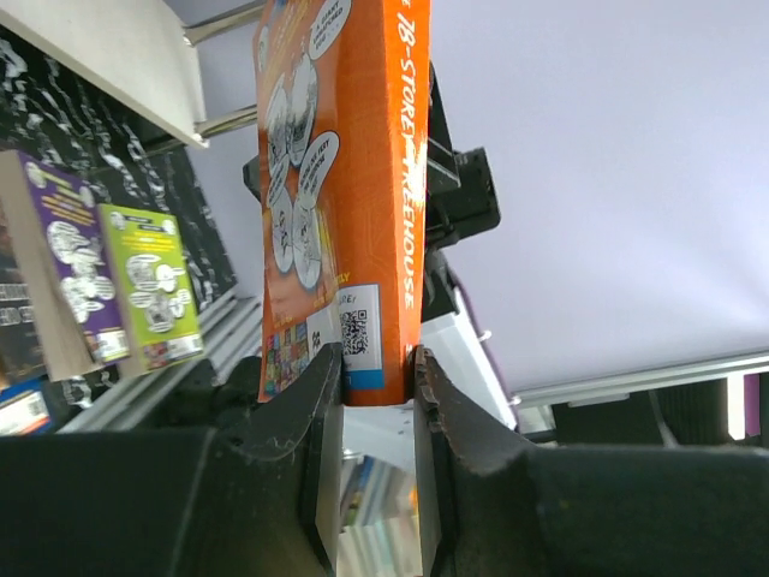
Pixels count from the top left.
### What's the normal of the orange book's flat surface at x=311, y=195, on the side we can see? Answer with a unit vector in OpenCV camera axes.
(-0.82, 0.01, -0.57)

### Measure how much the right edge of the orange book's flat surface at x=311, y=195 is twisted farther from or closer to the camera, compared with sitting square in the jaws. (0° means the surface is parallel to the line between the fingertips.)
closer by 55 degrees

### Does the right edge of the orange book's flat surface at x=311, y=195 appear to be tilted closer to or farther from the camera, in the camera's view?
closer

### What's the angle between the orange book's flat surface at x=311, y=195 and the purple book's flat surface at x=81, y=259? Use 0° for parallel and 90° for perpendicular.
28 degrees

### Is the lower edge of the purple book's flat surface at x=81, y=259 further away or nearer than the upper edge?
nearer

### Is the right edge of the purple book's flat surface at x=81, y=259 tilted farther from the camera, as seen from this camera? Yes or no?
yes

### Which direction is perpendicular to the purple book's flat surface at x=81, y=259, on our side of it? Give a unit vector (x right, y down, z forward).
(0.96, -0.24, 0.17)

